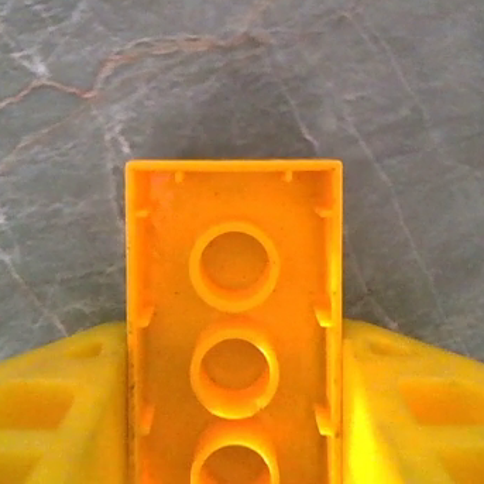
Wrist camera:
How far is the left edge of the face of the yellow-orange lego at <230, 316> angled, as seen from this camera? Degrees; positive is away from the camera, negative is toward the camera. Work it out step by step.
Normal (right, down, forward): [0.04, 0.17, -0.98]
Result: -1

